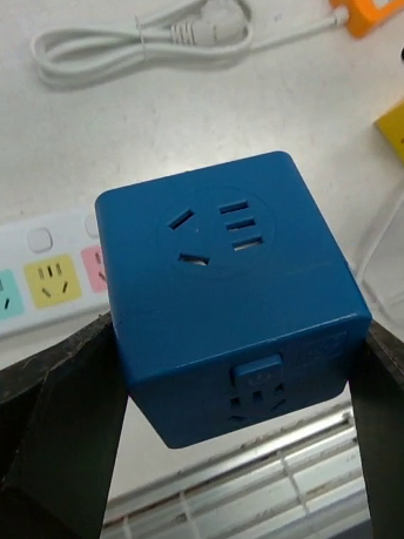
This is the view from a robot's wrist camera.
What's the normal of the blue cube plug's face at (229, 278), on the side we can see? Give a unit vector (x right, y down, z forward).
(-0.13, -0.51, -0.85)
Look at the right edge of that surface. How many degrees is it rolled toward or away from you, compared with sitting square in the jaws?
1 degree toward me.
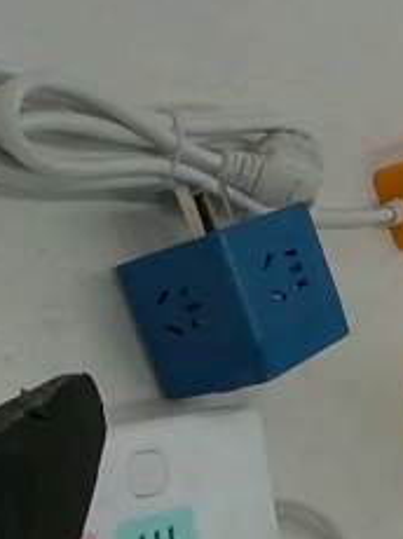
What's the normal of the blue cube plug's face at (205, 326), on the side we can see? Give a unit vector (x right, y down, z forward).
(-0.62, 0.28, -0.73)
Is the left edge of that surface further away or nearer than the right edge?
Further away.
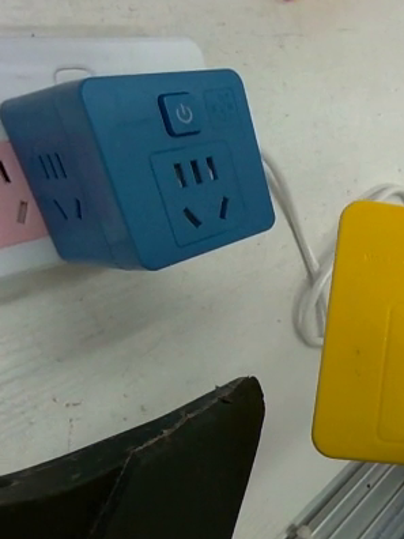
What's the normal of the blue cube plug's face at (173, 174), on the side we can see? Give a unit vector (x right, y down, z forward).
(0.55, 0.05, -0.83)
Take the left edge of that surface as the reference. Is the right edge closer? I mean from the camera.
No.
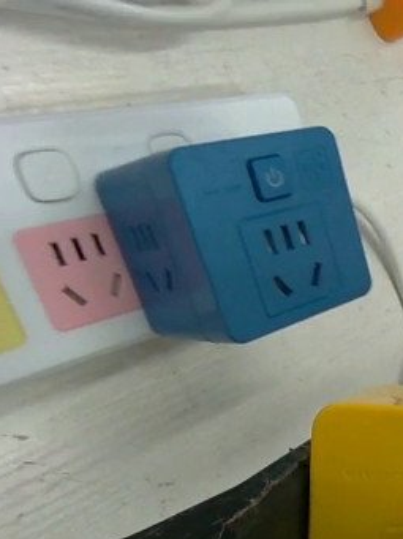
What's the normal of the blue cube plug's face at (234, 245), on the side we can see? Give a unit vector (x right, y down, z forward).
(0.42, -0.03, -0.91)
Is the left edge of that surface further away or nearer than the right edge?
Nearer.
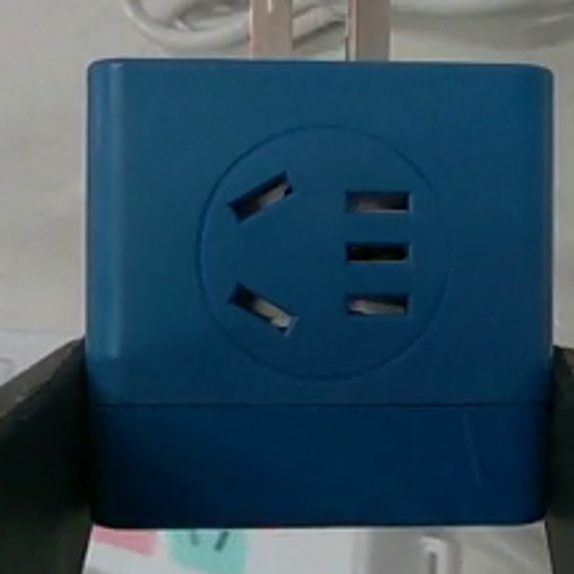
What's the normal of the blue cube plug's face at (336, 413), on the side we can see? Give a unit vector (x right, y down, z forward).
(0.02, 0.06, -1.00)
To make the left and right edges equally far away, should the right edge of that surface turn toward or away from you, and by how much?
Turn it 4 degrees toward me.
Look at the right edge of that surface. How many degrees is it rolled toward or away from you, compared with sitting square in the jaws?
6 degrees away from me.
